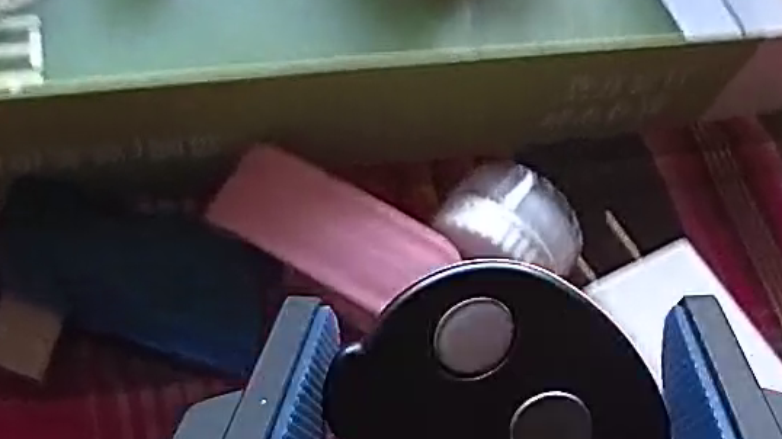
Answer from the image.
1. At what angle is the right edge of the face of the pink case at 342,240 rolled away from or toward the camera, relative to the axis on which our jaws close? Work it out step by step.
Normal (right, down, forward): [0.07, -0.34, -0.94]
Line between the fingertips: [0.99, 0.01, -0.10]
Result: 9° away
